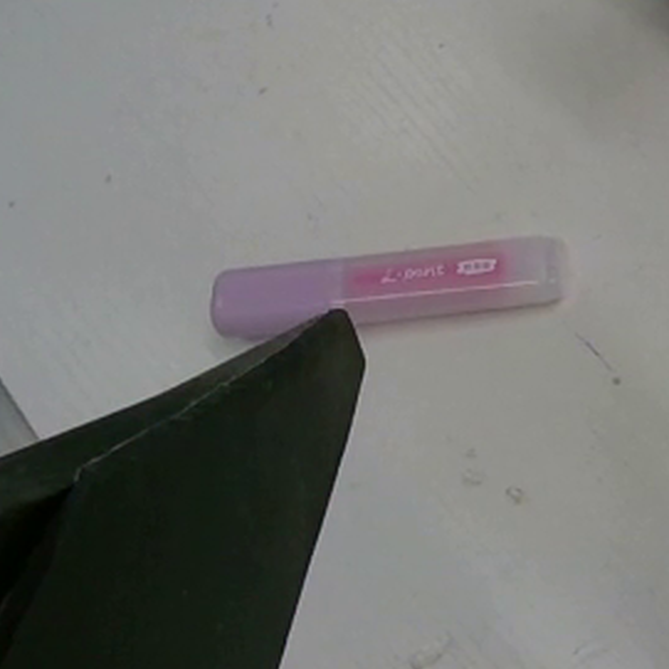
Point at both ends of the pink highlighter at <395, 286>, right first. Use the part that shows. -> <566, 269> and <210, 304>
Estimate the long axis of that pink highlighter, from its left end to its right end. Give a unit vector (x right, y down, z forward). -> x=0.96, y=-0.08, z=-0.28
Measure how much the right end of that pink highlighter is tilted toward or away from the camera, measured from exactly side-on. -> toward by 13 deg
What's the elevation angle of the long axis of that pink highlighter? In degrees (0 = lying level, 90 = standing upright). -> 5 deg
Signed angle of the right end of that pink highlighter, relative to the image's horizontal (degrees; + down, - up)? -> -6
